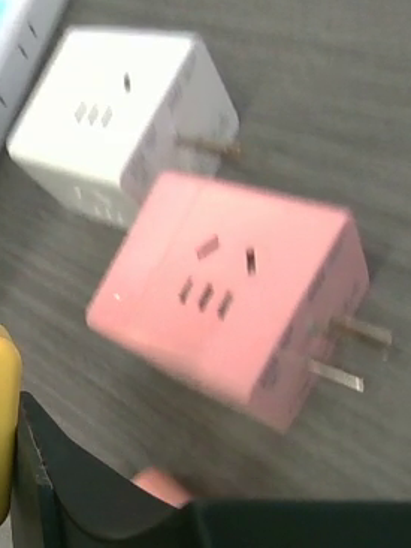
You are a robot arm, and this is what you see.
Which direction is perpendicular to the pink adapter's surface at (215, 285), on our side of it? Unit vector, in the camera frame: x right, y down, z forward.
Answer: [-0.29, -0.36, -0.89]
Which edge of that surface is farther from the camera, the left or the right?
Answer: Left.
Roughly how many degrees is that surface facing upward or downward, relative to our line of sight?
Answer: 21° up.
